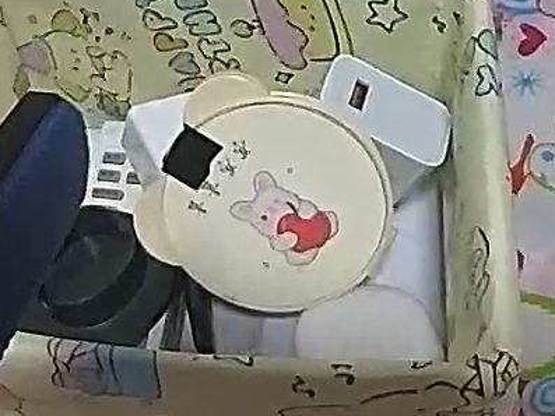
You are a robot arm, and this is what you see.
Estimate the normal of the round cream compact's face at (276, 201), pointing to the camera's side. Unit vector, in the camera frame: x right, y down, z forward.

(-0.04, 0.32, -0.95)

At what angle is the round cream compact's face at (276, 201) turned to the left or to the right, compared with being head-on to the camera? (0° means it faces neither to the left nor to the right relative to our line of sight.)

To the left by 2 deg

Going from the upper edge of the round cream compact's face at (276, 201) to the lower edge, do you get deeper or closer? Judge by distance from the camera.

Deeper

